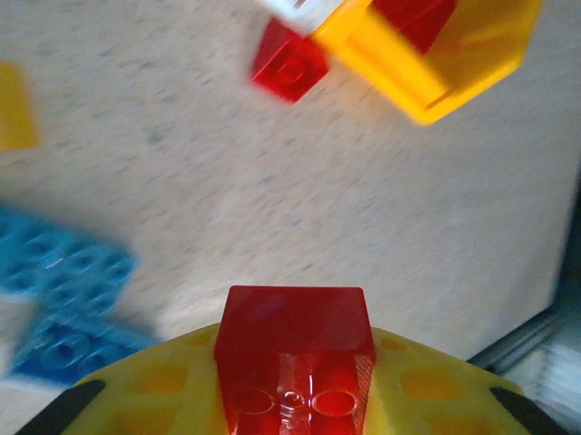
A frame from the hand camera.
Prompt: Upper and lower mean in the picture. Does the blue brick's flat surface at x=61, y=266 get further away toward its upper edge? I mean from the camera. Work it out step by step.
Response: Normal (right, down, forward): [0.60, 0.17, -0.78]
Result: no

